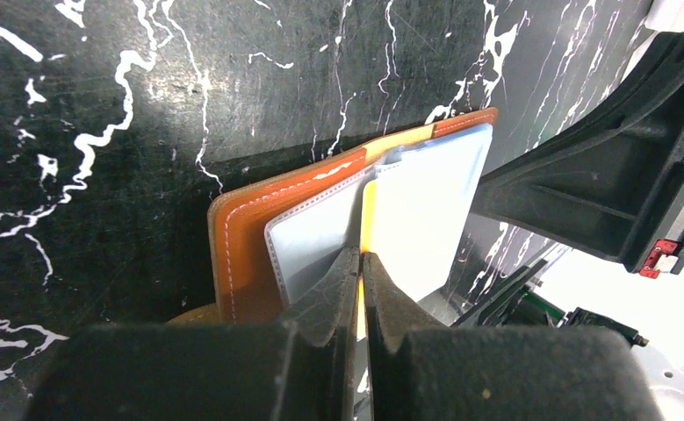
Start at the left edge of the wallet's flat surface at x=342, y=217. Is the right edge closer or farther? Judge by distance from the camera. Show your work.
Normal (right, down, forward): [0.66, 0.40, -0.64]
Result: farther
